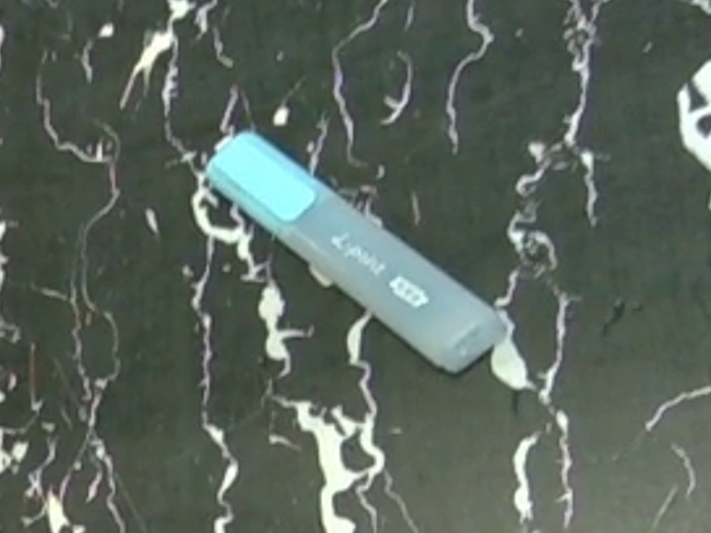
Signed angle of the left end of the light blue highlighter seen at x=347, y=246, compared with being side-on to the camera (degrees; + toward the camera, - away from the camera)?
-22
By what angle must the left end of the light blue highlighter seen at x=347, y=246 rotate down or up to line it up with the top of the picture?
Turn it 37 degrees down
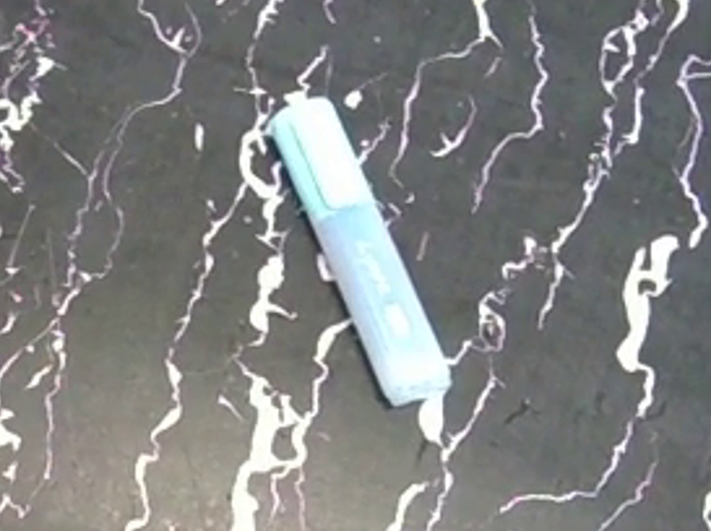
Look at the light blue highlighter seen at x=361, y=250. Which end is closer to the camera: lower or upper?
Lower
